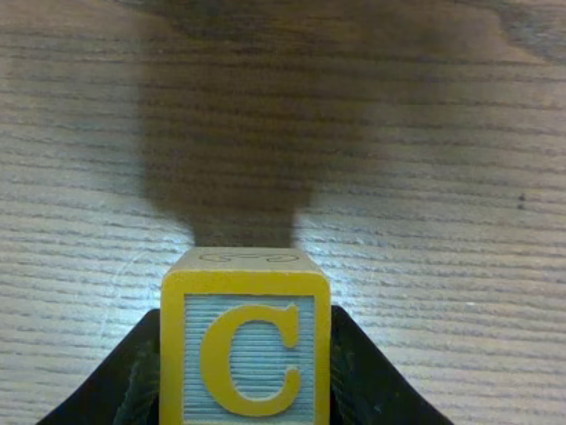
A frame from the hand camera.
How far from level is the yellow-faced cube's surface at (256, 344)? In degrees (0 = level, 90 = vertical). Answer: 21 deg
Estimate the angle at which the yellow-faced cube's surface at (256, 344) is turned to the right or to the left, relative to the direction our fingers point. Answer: to the right by 1 deg
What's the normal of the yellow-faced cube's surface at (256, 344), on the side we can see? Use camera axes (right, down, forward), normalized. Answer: x=0.12, y=-0.05, z=-0.99
